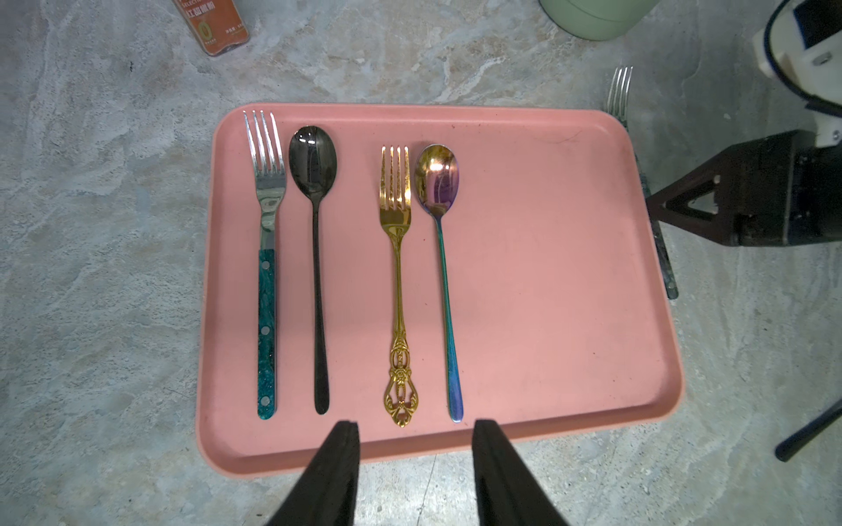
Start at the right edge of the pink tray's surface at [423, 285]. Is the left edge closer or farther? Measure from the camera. Closer
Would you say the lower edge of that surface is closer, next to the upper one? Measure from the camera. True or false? True
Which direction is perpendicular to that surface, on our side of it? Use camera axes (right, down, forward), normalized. (0.14, -0.21, -0.97)
